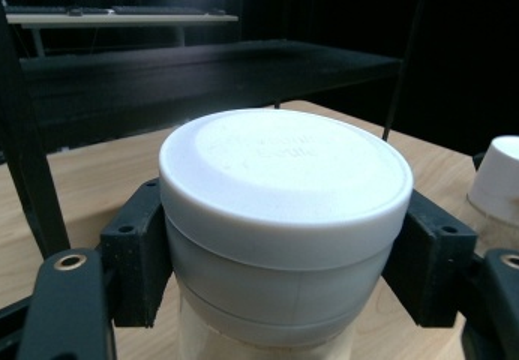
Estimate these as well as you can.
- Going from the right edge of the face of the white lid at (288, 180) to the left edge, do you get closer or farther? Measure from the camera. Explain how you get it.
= Normal (right, down, forward): [0.08, -0.84, -0.54]
Result: closer
